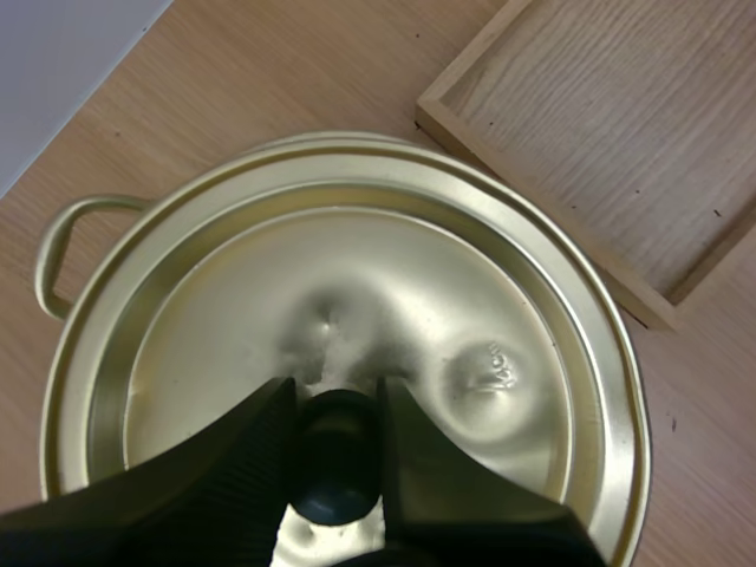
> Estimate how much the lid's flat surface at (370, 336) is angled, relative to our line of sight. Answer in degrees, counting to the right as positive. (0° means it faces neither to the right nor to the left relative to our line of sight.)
-4
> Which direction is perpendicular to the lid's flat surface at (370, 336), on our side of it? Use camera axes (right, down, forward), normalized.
[-0.06, 0.02, -1.00]
